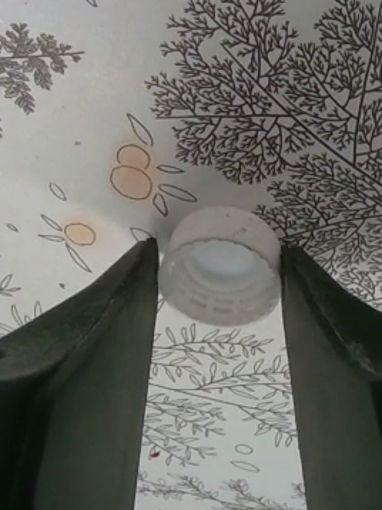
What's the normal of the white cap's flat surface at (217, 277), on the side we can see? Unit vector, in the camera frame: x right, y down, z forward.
[-0.08, 0.52, -0.85]
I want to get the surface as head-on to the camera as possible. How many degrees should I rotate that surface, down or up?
Turn it 33° up.
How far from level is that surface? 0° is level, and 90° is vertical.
10°.
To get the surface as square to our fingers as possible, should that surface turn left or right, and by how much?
Turn it 2° right.
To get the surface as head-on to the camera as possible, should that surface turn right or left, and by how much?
Turn it 3° right.
